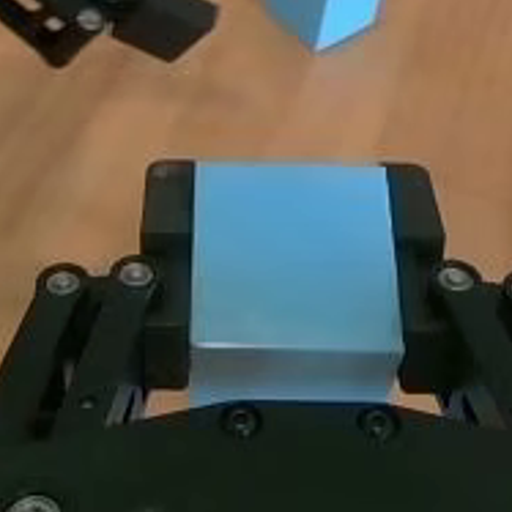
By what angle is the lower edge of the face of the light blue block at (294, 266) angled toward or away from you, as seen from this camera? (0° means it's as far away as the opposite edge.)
28° toward
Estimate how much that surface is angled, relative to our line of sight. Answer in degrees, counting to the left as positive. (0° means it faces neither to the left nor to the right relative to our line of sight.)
-4
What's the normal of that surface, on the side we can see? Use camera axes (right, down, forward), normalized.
(0.04, -0.48, -0.88)
